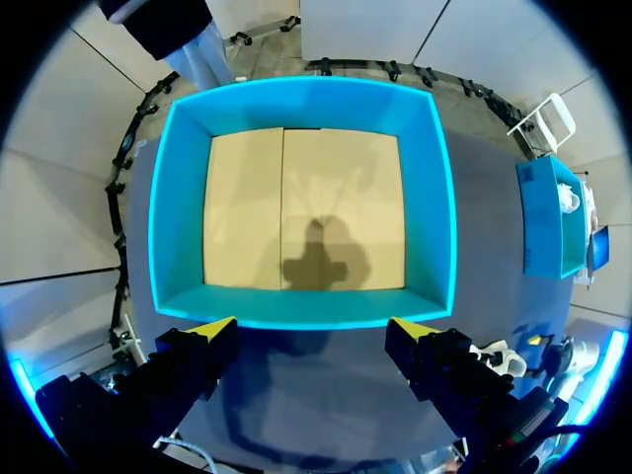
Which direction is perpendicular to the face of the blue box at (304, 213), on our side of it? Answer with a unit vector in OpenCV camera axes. x=0.03, y=-0.01, z=-1.00
